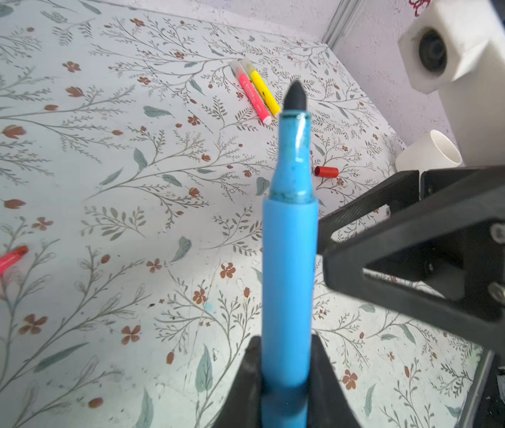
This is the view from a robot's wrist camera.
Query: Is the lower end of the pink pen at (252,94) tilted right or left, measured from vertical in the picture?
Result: right
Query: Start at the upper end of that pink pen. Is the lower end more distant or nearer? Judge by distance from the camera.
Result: nearer
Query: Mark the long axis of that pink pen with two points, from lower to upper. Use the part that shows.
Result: (269,123) and (232,60)
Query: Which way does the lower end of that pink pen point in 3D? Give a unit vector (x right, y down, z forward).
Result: x=0.44, y=0.84, z=-0.31
